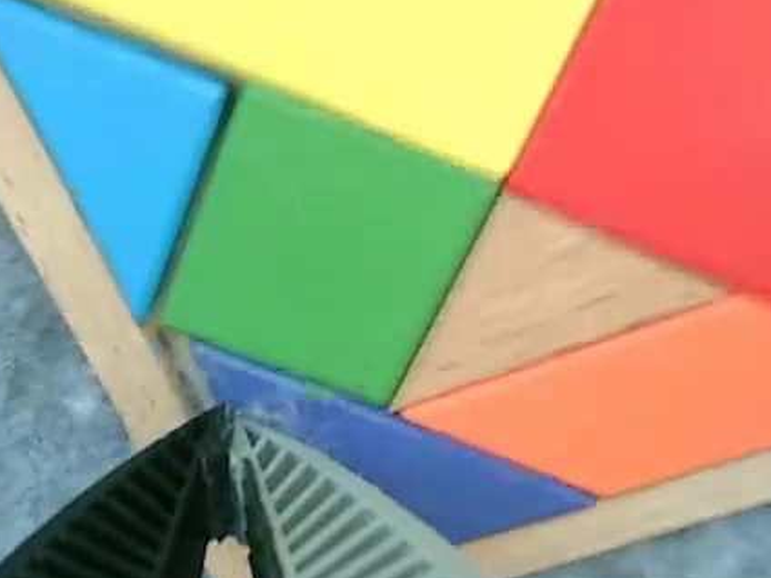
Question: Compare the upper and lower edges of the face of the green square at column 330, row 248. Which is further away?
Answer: lower

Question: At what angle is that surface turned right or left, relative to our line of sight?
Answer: 0°

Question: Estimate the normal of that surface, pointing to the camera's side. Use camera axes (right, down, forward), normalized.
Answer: x=0.06, y=0.39, z=-0.92

